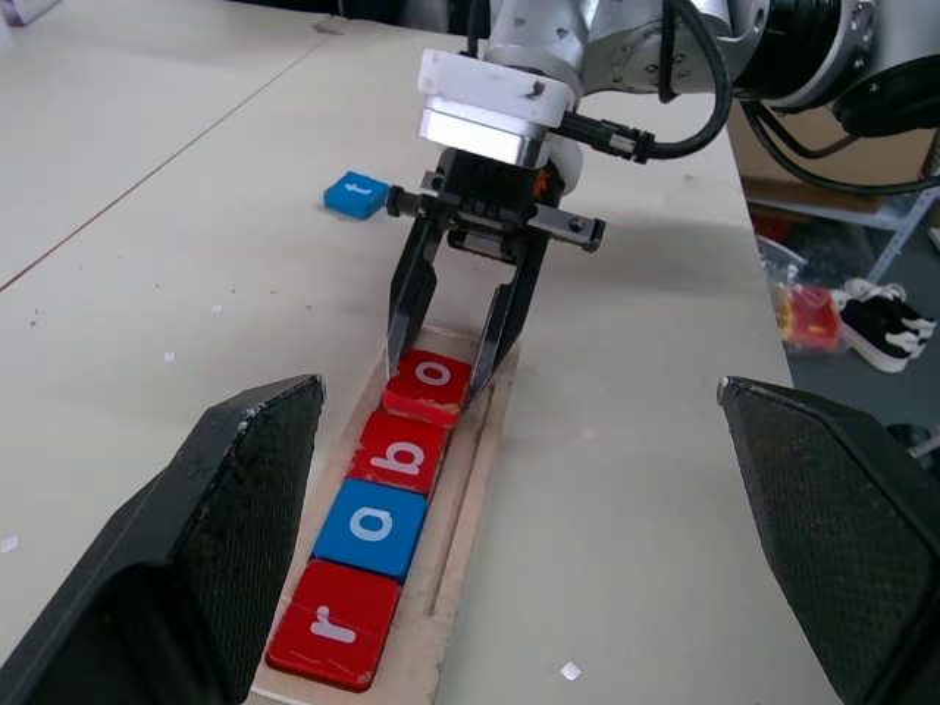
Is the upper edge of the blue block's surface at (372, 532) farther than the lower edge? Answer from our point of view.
Yes

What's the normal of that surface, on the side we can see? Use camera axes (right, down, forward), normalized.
[0.09, -0.73, -0.68]

